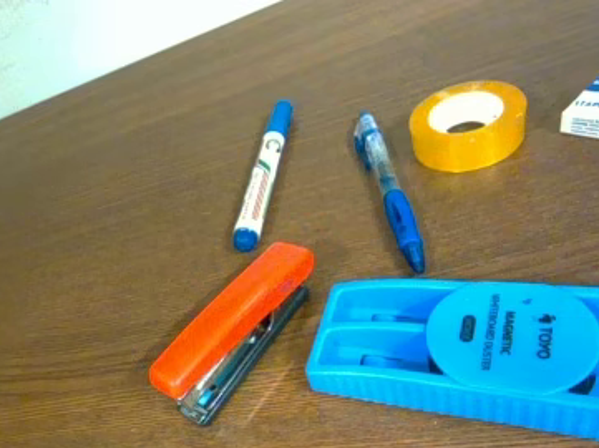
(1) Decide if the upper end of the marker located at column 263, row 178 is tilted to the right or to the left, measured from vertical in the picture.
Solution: Right
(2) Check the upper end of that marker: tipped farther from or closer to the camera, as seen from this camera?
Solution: Farther
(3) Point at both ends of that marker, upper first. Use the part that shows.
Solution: column 285, row 100 and column 241, row 251
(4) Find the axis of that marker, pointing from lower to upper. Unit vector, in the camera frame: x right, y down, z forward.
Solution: (0.14, -0.69, 0.71)
